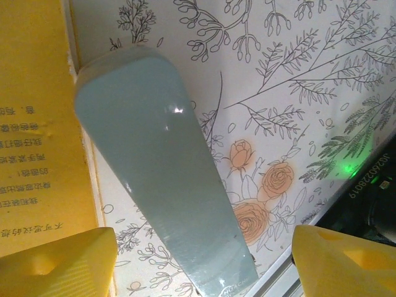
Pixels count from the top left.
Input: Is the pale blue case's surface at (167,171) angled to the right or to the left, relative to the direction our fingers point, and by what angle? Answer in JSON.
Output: {"direction": "right", "degrees": 17}
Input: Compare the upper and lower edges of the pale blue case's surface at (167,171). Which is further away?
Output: lower
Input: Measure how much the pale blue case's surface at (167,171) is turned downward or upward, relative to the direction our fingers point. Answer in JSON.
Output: {"direction": "none", "degrees": 0}
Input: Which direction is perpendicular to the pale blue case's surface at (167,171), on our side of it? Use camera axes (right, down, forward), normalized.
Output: (0.28, 0.42, -0.87)
